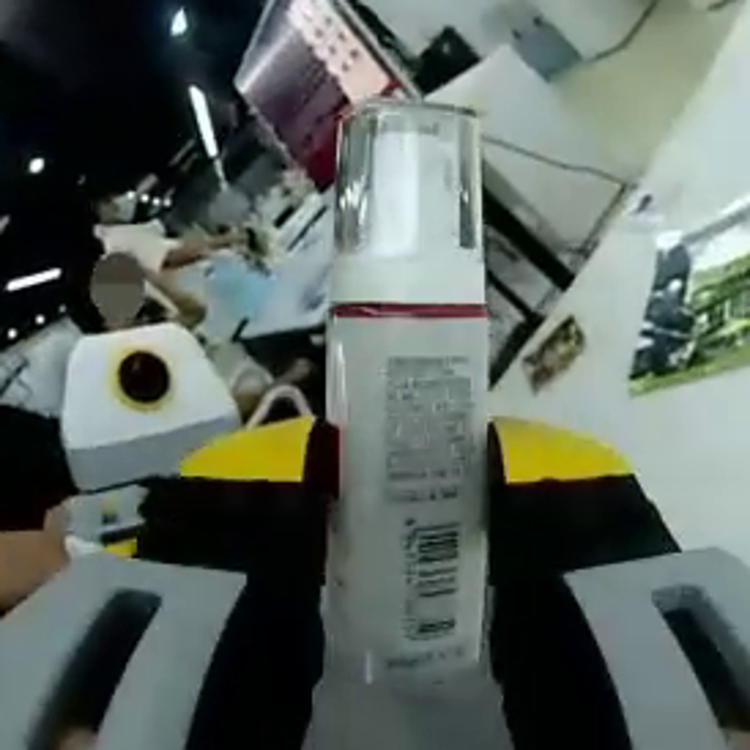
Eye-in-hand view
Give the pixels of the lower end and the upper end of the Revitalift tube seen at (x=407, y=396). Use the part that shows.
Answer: (x=407, y=683) and (x=406, y=102)
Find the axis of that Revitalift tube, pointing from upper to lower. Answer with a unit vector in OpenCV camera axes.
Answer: [0.00, 0.99, 0.11]
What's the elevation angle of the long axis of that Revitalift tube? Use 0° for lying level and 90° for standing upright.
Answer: 40 degrees.
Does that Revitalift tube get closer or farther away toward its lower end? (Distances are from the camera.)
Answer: Farther away.
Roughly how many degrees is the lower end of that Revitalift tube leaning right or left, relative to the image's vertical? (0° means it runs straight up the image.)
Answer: 0 degrees.
